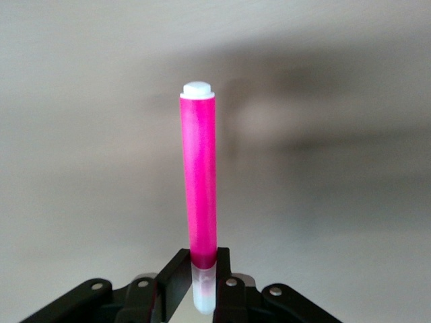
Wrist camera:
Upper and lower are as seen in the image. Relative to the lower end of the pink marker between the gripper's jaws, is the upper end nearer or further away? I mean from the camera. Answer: Nearer.
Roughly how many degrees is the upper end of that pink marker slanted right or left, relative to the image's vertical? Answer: 2° left.
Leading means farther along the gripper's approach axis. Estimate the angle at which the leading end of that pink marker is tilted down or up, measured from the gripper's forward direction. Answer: 71° down.
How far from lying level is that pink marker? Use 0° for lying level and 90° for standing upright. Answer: 5°.
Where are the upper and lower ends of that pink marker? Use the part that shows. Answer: (196, 81) and (203, 269)
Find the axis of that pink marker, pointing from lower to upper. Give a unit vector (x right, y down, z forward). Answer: x=-0.01, y=-0.92, z=-0.40
